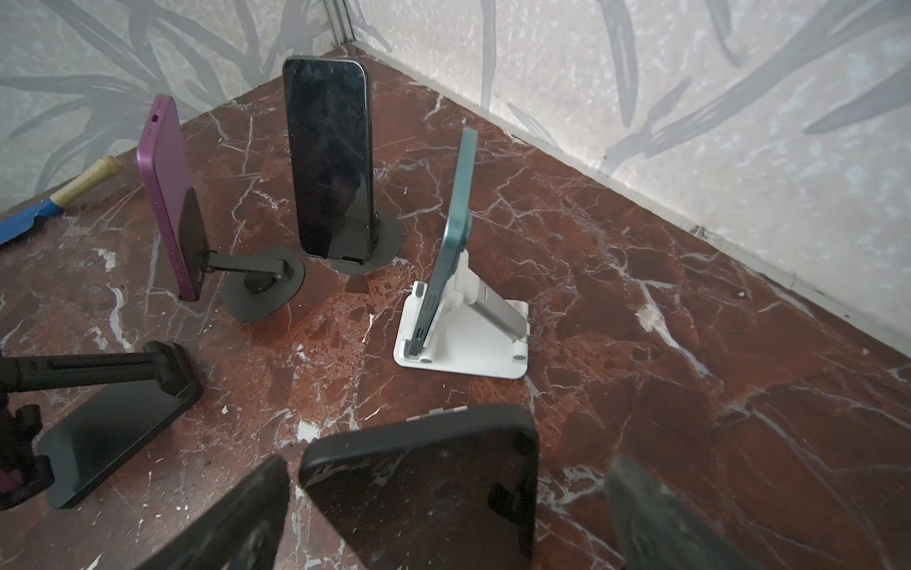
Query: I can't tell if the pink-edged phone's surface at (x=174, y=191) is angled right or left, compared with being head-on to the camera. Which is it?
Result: Right.
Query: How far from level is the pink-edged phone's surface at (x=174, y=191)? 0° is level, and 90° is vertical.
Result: 62°.
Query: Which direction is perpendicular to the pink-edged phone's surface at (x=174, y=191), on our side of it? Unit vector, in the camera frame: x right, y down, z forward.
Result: x=0.89, y=0.02, z=0.46
